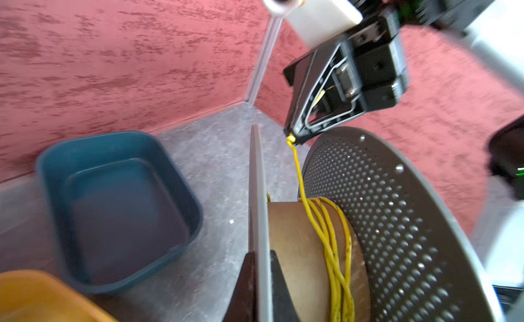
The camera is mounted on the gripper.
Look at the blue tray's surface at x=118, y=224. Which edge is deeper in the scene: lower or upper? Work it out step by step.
Normal (right, down, forward): x=0.38, y=-0.70, z=-0.61
Result: the upper edge
